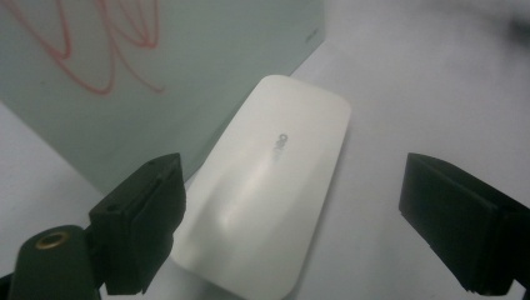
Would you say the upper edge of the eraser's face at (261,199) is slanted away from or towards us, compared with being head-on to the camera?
Away from us.
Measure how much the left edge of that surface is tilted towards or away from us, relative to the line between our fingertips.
Towards us by 4°.
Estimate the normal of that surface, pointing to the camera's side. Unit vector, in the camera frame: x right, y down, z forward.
(0.08, -0.49, -0.87)
